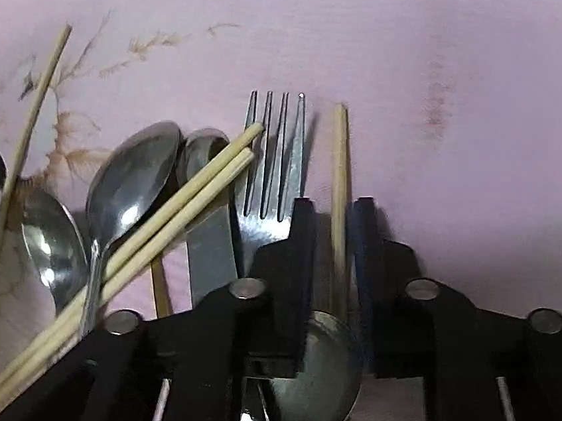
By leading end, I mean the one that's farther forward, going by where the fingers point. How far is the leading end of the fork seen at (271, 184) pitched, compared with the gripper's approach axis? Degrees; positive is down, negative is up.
-50
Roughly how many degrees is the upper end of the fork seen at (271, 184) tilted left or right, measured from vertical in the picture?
right by 17 degrees
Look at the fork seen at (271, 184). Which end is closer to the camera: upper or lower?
lower
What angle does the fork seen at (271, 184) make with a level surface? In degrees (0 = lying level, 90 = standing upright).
3 degrees
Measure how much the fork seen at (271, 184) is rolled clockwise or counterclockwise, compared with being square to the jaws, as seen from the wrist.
clockwise by 19 degrees
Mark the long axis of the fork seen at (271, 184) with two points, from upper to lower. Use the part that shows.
(300, 93) and (244, 275)
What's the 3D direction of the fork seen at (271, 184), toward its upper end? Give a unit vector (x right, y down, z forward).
x=0.28, y=-0.95, z=0.15
